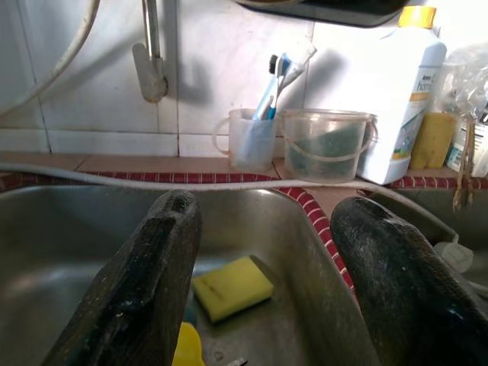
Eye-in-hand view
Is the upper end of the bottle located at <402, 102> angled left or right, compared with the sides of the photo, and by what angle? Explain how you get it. Ends: upper <425, 6>; lower <382, 184>
Result: 13° right
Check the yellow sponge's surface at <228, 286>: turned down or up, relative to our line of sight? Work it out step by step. Normal (right, down, forward): (0.05, -0.80, -0.60)
Result: Up
